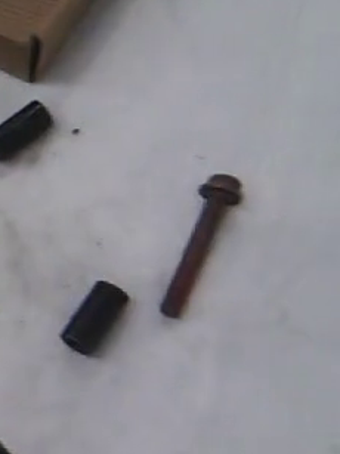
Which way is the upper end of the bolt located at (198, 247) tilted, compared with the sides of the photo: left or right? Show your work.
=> Ends: upper (229, 175); lower (168, 316)
Result: right
